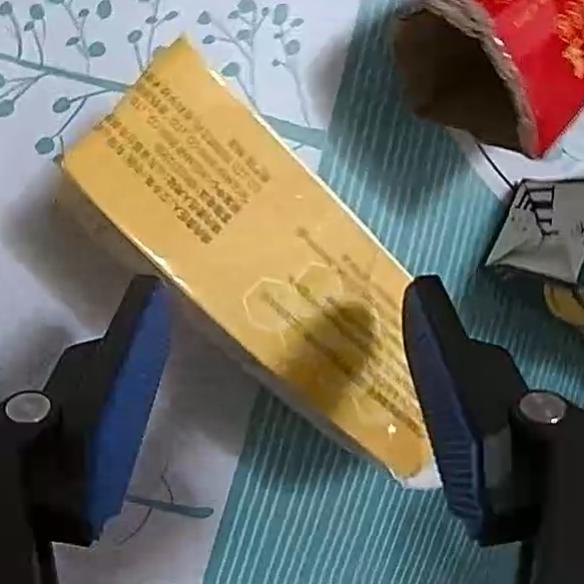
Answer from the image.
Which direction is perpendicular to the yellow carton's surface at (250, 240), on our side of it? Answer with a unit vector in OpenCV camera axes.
(0.29, 0.10, -0.95)

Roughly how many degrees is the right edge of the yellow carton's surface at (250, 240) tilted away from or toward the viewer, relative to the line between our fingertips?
Away from the viewer by 16 degrees

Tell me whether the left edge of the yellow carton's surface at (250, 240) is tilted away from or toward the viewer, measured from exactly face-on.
Toward the viewer

